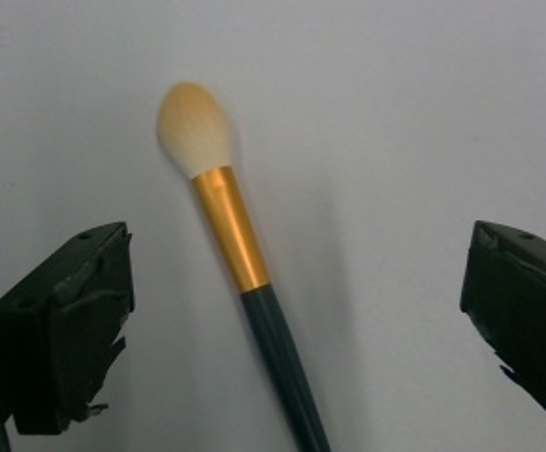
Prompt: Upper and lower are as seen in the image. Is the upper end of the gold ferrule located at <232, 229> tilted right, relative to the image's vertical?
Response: nope

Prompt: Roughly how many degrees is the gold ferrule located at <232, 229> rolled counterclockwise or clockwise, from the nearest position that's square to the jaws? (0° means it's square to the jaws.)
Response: 24 degrees counterclockwise

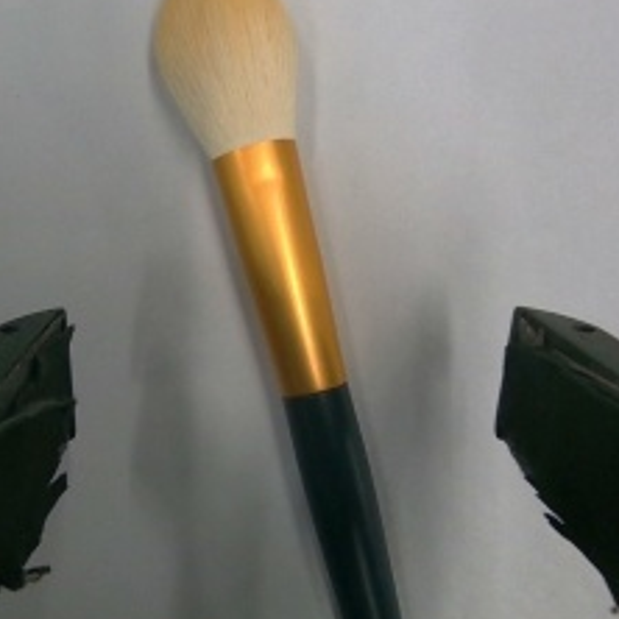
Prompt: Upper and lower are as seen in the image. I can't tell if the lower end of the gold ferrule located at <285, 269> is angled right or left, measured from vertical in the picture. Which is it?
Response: right

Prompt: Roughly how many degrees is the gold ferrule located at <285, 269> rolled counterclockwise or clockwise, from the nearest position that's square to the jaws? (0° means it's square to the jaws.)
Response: 16 degrees counterclockwise

